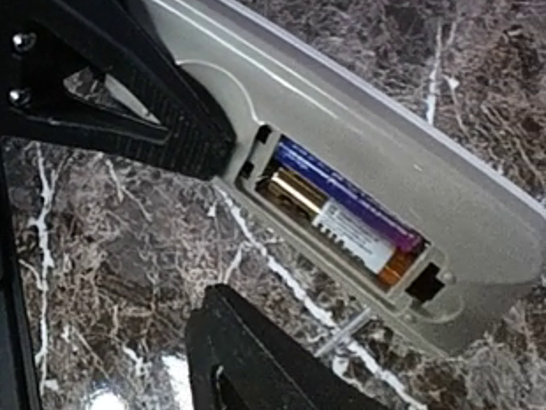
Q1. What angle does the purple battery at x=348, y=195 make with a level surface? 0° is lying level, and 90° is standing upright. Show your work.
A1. Ends: right x=418, y=249; left x=277, y=143
Axis, left to right (right, down, forward): x=0.79, y=0.61, z=-0.12
Up: x=-0.37, y=-0.39, z=-0.84
Result: 25°

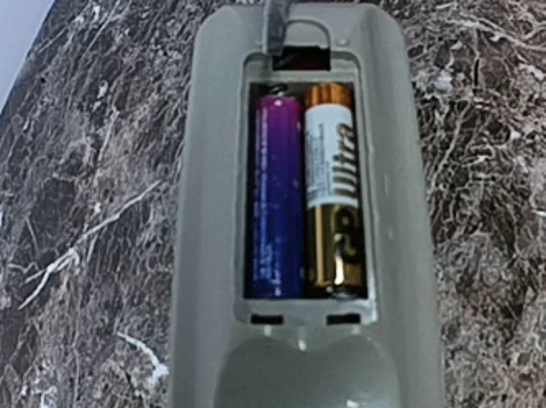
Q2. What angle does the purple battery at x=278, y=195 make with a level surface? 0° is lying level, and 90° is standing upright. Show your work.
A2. Ends: upper x=281, y=92; lower x=274, y=297
Axis, lower to upper (right, down, forward): x=0.04, y=-0.91, z=0.42
Up: x=-0.51, y=-0.30, z=-0.80
Result: 5°

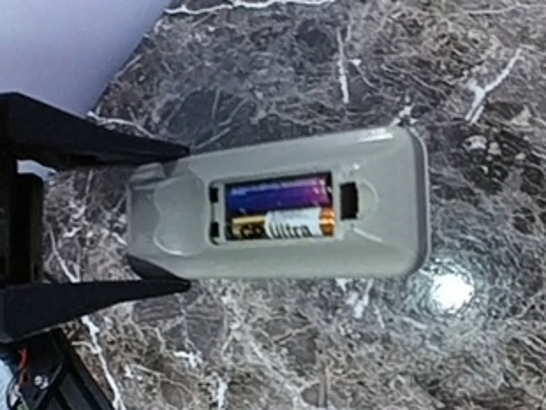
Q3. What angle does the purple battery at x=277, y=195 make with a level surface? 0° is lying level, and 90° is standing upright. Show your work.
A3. Ends: right x=329, y=189; left x=225, y=202
Axis, left to right (right, down, forward): x=0.82, y=-0.09, z=-0.56
Up: x=-0.56, y=-0.43, z=-0.71
Result: 2°

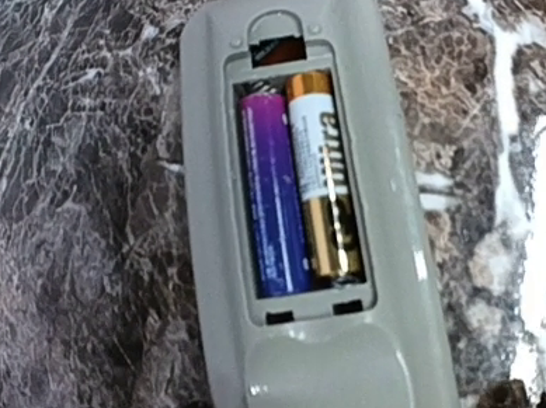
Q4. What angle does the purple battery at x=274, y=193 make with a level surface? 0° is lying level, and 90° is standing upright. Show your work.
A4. Ends: lower x=289, y=294; upper x=261, y=91
Axis, upper to lower (right, down, forward): x=0.13, y=0.96, z=-0.24
Up: x=-0.17, y=-0.22, z=-0.96
Result: 0°

